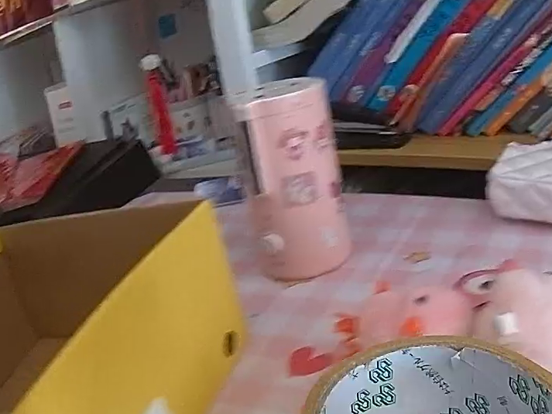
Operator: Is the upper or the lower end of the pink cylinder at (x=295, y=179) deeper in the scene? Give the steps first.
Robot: Ends: upper (x=281, y=80); lower (x=312, y=278)
Axis, lower to upper (right, down, forward): (-0.18, -0.92, -0.34)
Result: lower
